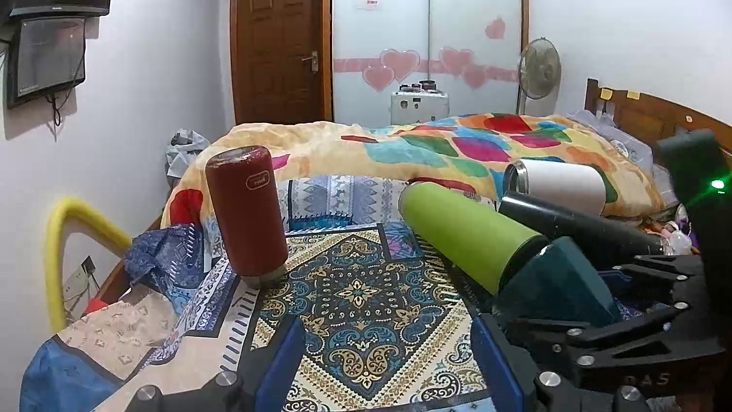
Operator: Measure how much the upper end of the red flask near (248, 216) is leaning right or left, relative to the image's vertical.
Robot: 14 deg left
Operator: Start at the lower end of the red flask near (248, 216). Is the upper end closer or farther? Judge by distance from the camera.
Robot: closer
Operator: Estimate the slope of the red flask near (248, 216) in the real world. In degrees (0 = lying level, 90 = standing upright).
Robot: 89 deg
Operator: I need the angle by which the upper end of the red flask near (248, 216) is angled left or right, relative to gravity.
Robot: 0 deg
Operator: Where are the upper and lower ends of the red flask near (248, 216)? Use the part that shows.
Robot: (234, 148) and (267, 284)
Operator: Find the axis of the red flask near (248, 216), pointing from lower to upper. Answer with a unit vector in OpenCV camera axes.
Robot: (-0.06, -0.92, -0.39)
